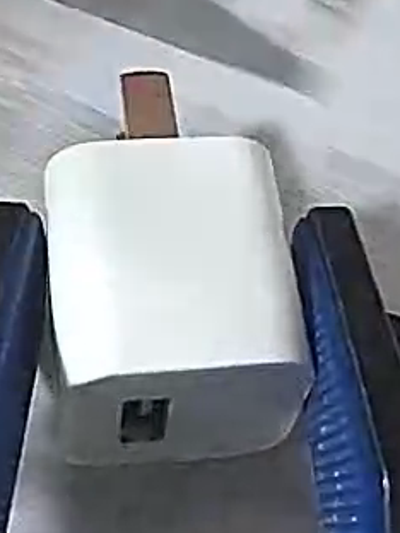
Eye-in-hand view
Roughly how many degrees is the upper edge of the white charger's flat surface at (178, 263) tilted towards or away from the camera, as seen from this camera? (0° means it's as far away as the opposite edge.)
22° away
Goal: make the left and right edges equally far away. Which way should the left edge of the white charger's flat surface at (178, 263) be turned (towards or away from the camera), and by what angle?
0°
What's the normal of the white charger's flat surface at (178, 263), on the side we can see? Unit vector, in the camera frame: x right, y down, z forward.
[0.01, -0.38, -0.93]
